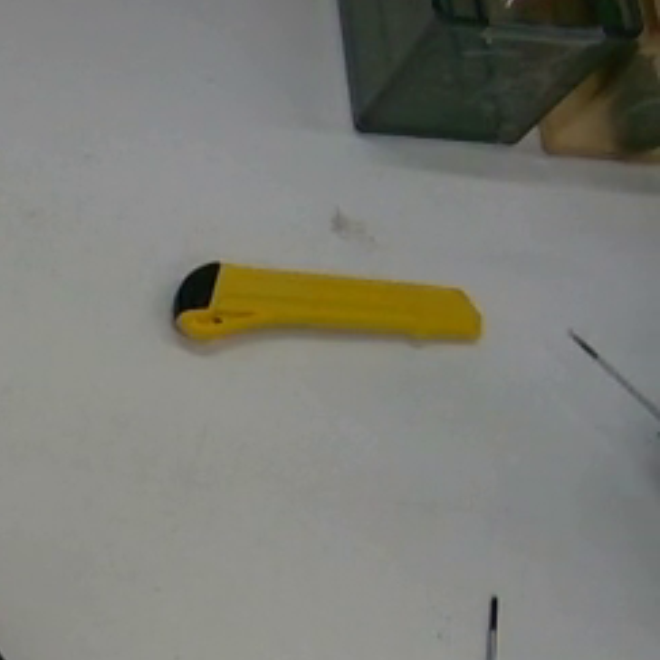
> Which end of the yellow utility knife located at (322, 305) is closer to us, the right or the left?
the left end
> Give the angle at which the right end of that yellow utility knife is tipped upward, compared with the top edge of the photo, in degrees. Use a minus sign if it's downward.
-4
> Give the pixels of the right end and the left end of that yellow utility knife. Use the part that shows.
(485, 316) and (174, 294)
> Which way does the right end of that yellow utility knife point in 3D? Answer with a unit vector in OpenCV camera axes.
[0.84, 0.11, 0.52]
